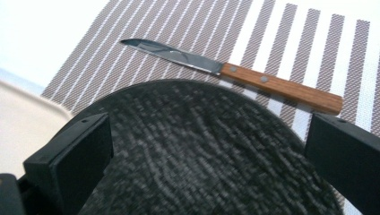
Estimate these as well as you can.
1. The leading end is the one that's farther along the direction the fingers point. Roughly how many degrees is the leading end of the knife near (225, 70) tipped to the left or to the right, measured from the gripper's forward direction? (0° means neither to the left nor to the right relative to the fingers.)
Left by 65°
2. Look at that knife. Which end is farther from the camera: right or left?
Left
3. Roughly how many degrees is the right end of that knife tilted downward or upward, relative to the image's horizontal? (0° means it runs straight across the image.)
Down by 17°
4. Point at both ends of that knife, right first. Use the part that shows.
(342, 106) and (121, 38)
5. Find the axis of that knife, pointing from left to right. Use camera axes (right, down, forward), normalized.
x=0.89, y=0.35, z=-0.31
